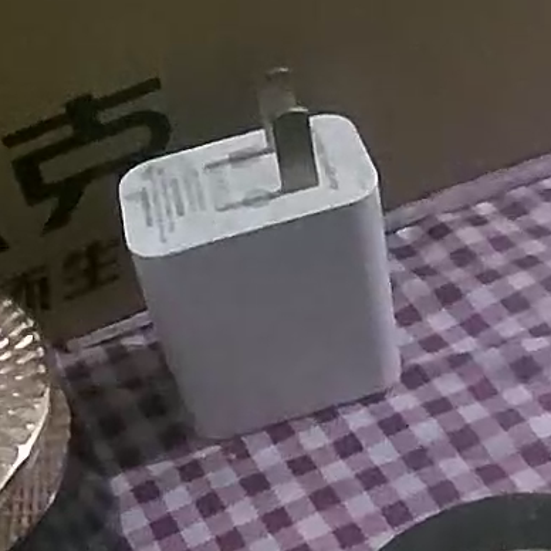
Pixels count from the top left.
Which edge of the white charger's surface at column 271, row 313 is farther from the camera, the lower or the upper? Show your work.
Normal (right, down, forward): (0.19, 0.63, -0.75)
Result: Lower
